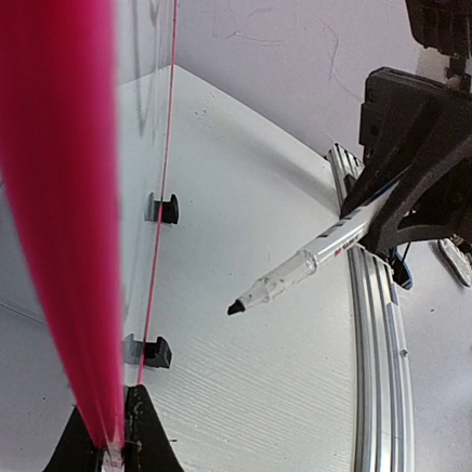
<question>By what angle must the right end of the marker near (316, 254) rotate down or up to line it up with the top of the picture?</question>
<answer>turn it down by 37°</answer>
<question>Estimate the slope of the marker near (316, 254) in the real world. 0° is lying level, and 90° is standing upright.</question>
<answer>24°</answer>
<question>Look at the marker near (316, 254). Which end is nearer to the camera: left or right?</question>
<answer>the left end</answer>
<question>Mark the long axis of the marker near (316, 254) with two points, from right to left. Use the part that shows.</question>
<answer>(400, 185) and (228, 315)</answer>
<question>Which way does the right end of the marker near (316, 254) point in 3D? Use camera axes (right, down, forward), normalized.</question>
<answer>x=0.77, y=-0.44, z=0.46</answer>
